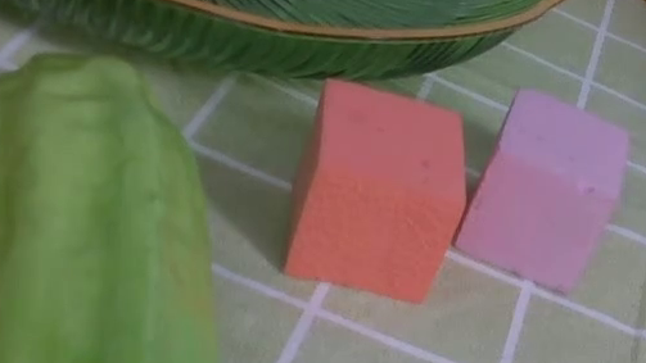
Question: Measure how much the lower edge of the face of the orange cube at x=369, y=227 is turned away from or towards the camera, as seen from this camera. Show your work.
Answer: Normal (right, down, forward): [-0.09, 0.60, -0.79]
Result: 39 deg away.

